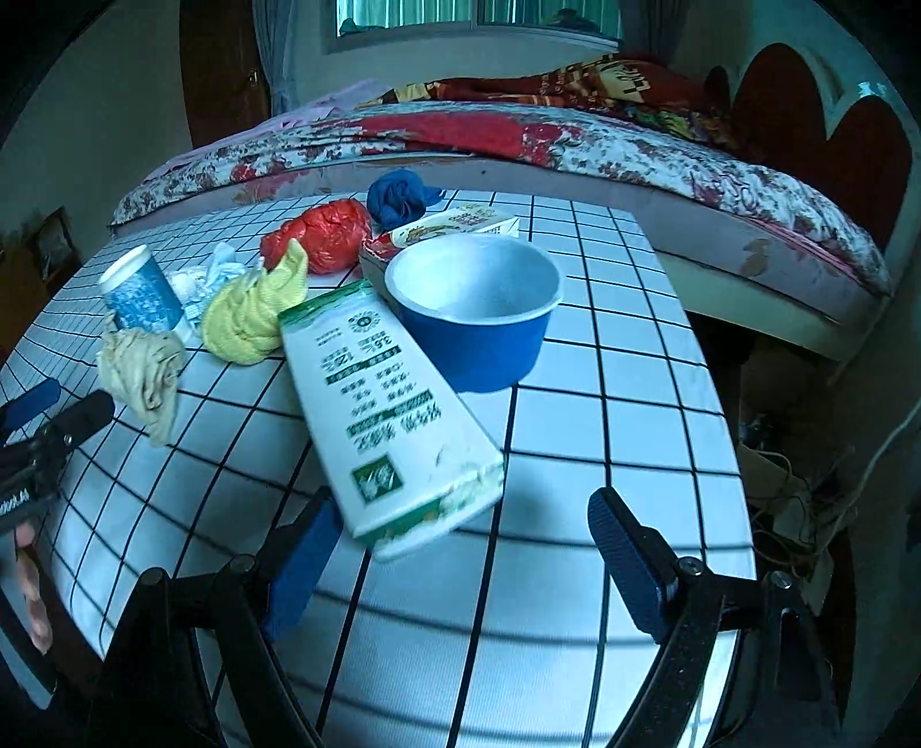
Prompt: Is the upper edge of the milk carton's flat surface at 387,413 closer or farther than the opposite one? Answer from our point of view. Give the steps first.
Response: Normal (right, down, forward): x=-0.04, y=-0.66, z=-0.75
Result: farther

